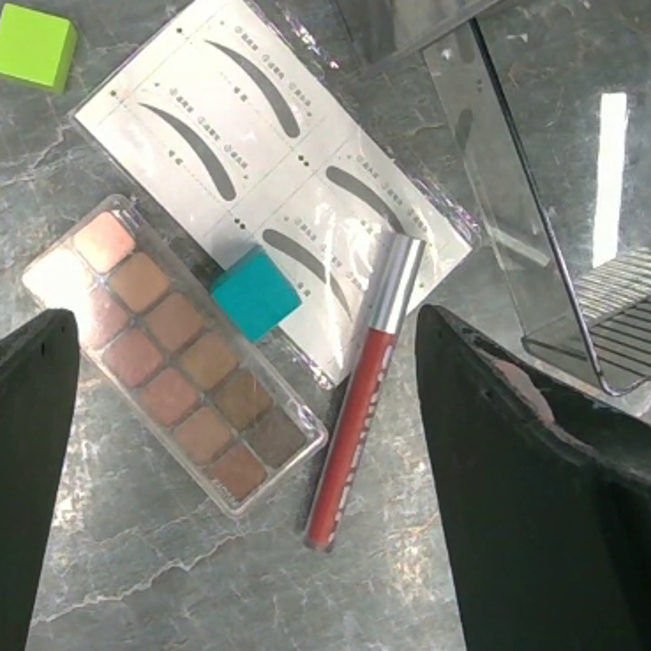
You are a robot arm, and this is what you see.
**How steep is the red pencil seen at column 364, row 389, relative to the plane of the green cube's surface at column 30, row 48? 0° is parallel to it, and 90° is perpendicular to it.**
3 deg.

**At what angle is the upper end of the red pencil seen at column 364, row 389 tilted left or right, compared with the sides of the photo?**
16 deg right.

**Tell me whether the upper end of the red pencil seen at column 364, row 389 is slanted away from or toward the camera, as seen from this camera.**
Toward the camera.

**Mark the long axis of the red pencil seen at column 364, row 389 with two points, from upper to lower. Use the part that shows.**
column 407, row 237 and column 317, row 550

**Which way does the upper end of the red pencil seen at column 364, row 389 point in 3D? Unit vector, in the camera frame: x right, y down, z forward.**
x=0.28, y=-0.96, z=-0.09

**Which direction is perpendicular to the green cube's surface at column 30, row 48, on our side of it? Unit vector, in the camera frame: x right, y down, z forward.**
x=0.15, y=0.19, z=-0.97

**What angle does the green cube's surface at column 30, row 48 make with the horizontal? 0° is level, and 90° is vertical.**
4 deg.

